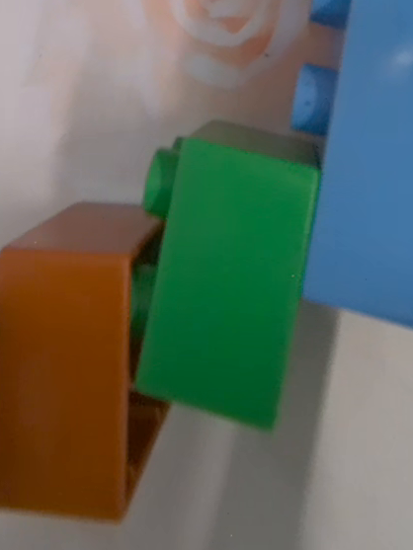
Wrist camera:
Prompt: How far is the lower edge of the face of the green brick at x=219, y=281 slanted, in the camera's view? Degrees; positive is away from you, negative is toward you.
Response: 20

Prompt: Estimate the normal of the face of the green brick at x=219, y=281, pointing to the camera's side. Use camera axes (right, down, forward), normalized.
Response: (-0.08, 0.33, -0.94)

